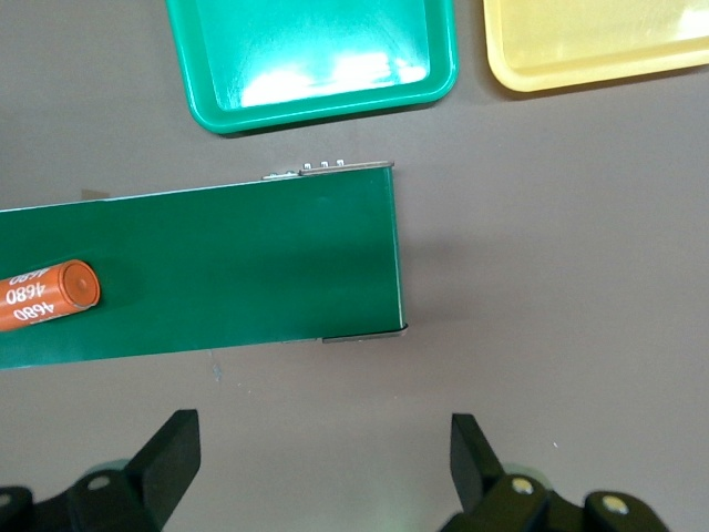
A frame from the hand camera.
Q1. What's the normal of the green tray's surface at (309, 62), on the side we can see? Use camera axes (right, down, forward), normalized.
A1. [-0.01, 0.23, -0.97]

